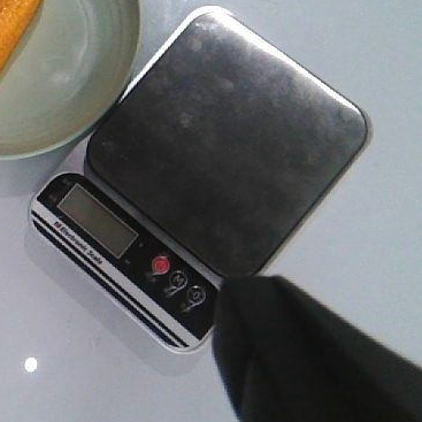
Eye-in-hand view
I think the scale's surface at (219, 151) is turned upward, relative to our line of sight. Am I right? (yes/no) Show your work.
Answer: Normal (right, down, forward): [0.18, -0.09, -0.98]
Result: yes
